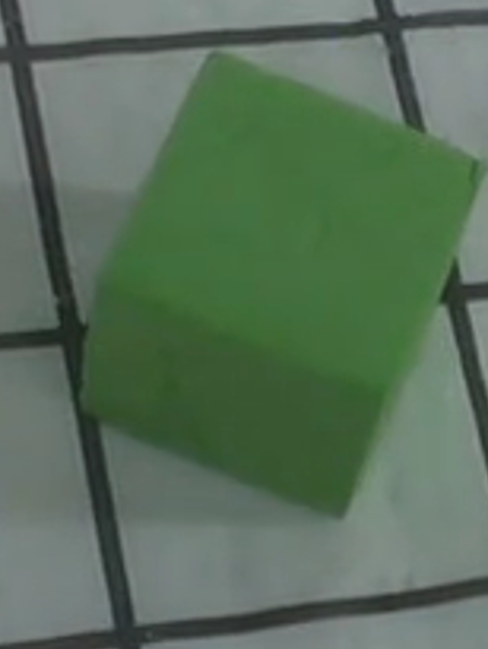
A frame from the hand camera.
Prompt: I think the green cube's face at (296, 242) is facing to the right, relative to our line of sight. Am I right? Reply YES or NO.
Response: YES

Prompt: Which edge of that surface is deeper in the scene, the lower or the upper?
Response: The upper edge

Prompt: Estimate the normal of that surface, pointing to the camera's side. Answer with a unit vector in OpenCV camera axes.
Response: [0.11, -0.43, -0.90]

